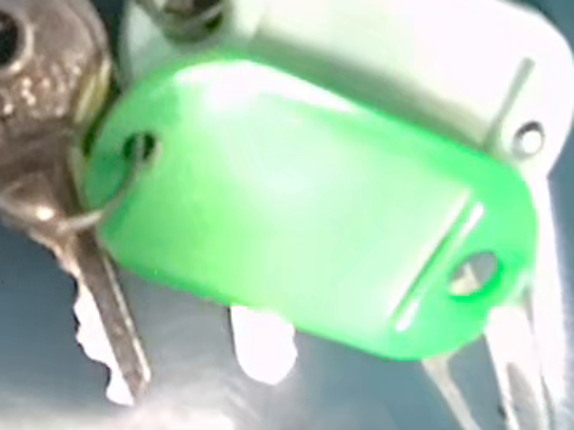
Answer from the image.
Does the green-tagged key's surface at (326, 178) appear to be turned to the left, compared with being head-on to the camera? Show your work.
Normal (right, down, forward): (0.42, 0.42, -0.80)
Result: No
